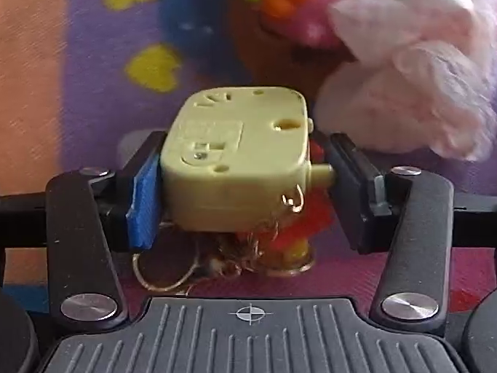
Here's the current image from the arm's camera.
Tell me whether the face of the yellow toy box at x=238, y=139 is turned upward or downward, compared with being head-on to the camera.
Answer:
upward
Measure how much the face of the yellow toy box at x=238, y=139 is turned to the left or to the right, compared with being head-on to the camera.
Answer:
to the left by 6°
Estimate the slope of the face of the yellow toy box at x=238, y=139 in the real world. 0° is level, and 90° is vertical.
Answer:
22°
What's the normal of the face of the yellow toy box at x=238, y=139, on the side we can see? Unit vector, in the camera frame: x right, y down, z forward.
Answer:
x=-0.05, y=-0.77, z=-0.64
